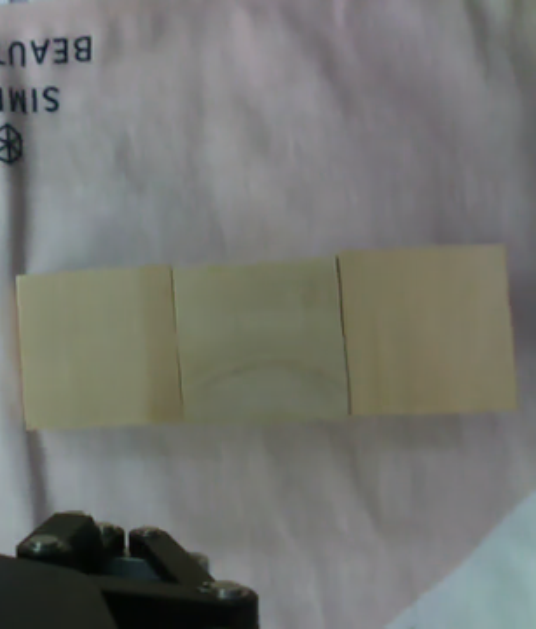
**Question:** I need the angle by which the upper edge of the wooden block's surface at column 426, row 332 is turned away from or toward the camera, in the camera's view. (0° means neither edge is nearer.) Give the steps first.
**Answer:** Normal (right, down, forward): [0.22, -0.06, -0.97]
Result: 3 degrees away

